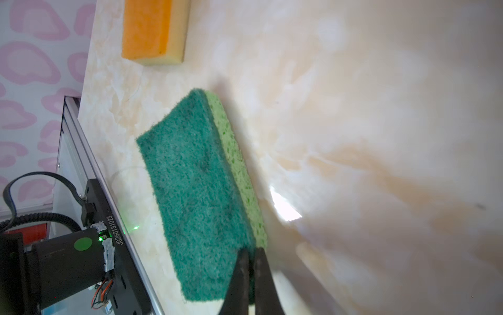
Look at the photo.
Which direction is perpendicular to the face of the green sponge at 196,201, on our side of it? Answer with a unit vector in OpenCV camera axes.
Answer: [-0.47, 0.05, -0.88]
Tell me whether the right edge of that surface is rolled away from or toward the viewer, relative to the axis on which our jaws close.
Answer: toward
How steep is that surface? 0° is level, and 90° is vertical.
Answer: 5°
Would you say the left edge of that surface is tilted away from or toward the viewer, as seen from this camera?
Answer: away
